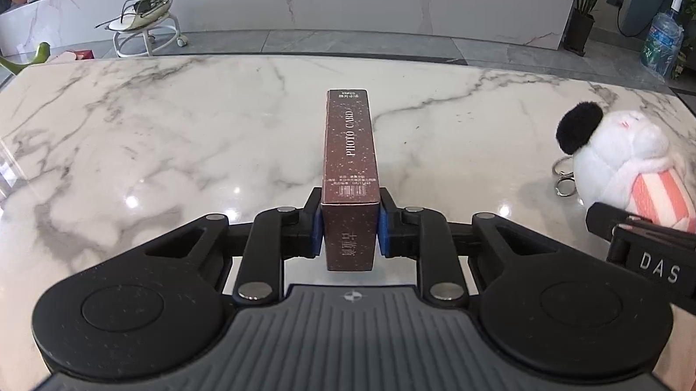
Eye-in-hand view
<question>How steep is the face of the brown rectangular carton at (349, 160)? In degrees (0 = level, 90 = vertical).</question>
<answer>6°.</answer>
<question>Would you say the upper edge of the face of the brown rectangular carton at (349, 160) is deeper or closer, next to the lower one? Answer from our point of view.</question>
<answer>Deeper.</answer>
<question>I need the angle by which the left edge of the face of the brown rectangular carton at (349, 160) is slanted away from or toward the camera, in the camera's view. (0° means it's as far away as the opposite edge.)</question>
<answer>Away by 2°.</answer>
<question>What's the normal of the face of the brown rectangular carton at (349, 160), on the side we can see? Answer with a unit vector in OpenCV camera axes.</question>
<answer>(-0.02, -0.66, -0.75)</answer>
